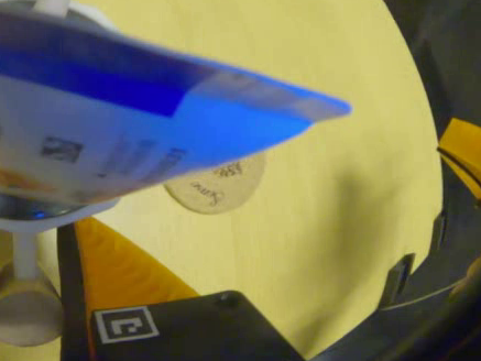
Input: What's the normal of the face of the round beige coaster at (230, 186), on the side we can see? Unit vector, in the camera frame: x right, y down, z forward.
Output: (0.65, -0.10, -0.75)
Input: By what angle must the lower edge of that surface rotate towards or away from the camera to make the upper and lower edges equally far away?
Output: turn it 6 deg away from the camera
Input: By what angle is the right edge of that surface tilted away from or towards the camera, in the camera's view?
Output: 39 deg away
